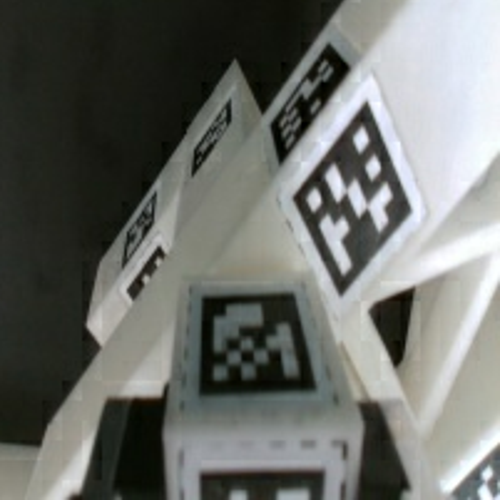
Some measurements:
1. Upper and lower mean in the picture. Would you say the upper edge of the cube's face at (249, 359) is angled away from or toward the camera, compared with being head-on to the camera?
away
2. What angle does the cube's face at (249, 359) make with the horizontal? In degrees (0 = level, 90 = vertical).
89 deg
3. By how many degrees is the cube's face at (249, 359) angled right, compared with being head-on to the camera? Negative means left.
2
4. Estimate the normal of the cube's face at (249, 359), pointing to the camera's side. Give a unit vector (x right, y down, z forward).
x=0.02, y=-0.90, z=-0.44
